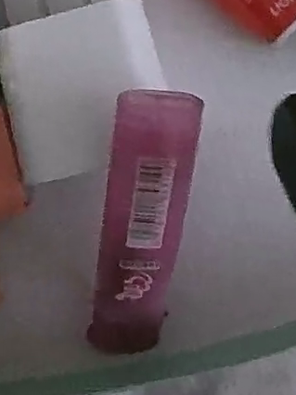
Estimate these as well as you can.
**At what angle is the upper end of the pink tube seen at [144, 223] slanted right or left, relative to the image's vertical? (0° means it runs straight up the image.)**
right by 10°

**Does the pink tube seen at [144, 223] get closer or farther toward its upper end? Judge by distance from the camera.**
closer

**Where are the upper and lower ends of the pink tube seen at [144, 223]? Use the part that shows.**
[167, 89] and [118, 355]

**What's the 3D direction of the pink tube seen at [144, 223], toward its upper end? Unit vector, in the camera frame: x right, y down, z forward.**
x=0.13, y=-0.83, z=-0.55

